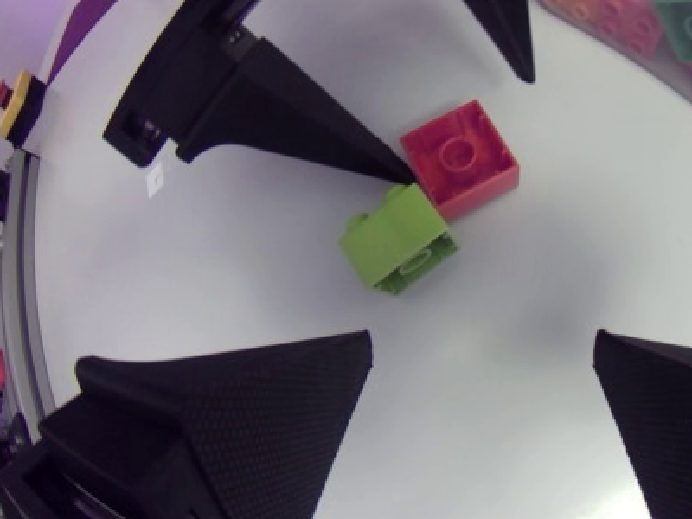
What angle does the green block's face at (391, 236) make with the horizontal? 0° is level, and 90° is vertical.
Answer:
4 degrees
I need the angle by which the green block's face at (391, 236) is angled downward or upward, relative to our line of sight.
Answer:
up by 9 degrees
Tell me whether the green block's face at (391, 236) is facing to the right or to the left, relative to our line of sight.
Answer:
left
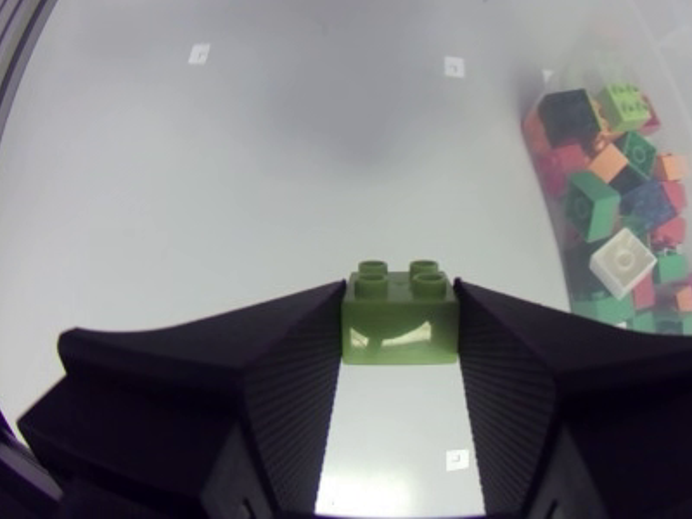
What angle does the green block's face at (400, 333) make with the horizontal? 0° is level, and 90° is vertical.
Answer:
20 degrees
